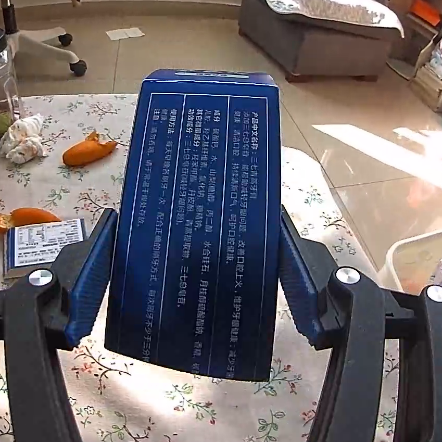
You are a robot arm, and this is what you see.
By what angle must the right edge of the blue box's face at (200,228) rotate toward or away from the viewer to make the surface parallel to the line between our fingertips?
turn it away from the viewer by 6°
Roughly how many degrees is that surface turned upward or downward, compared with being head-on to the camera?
up by 6°
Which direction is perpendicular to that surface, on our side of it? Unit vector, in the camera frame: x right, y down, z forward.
(-0.01, -0.12, -0.99)
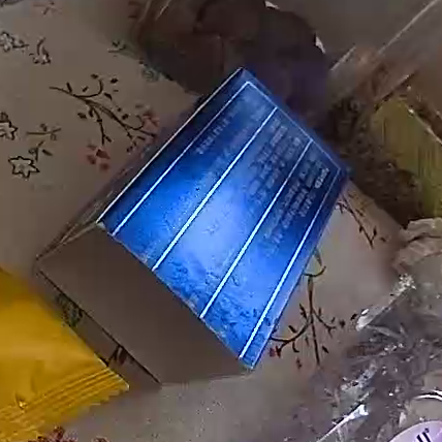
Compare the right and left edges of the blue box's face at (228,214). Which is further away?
right
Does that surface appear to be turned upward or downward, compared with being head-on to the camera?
up
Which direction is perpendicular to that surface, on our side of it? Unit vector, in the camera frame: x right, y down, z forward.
(0.55, -0.49, -0.68)
